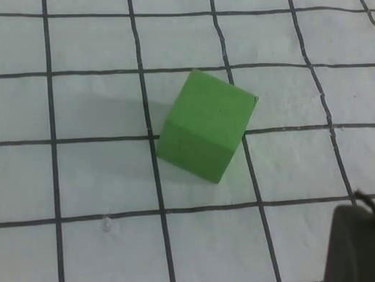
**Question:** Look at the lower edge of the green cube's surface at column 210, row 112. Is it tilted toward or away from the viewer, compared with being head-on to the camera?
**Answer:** toward

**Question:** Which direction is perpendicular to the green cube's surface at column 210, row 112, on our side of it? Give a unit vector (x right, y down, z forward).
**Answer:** [0.21, -0.47, -0.86]

